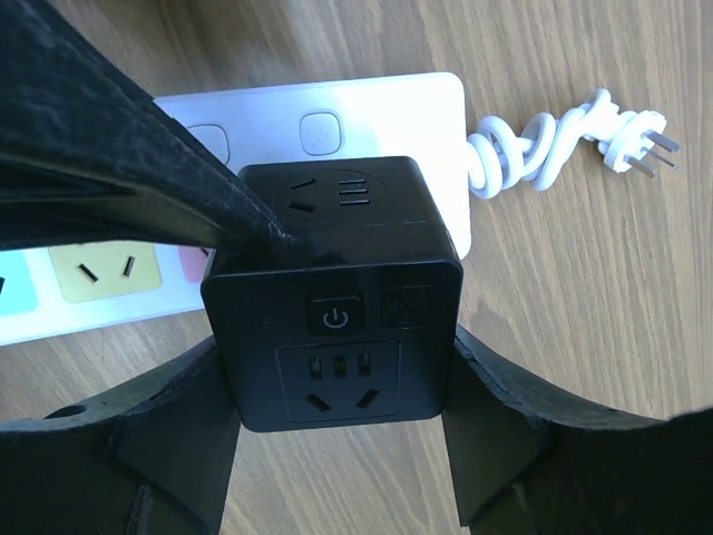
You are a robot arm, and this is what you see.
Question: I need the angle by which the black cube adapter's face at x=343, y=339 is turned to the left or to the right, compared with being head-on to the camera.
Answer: To the right by 5°

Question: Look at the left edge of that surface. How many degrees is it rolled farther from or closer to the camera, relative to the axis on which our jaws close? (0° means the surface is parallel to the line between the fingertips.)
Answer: Closer to the camera by 5°

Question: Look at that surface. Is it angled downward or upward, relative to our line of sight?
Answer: Downward

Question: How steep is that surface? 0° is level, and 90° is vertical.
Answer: 24°

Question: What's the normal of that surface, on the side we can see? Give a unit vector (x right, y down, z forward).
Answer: [0.08, 0.58, -0.81]

